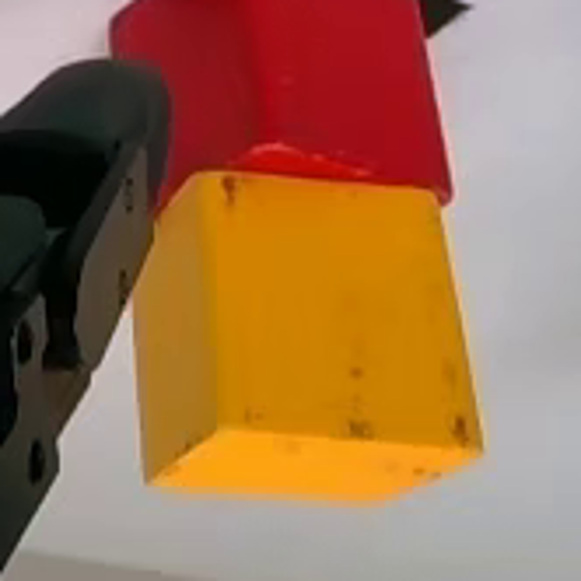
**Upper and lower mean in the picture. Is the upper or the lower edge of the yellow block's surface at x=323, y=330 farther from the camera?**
the upper edge

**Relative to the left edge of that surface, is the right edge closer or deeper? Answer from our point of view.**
deeper

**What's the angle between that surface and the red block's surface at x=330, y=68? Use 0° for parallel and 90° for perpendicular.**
20 degrees

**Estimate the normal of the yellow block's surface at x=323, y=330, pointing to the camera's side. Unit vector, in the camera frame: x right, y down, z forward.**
[0.36, -0.35, -0.87]

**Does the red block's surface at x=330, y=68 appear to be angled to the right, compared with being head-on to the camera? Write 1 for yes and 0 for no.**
1

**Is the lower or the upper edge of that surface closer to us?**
the lower edge

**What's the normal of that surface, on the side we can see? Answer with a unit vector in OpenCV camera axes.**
[0.66, -0.32, -0.68]

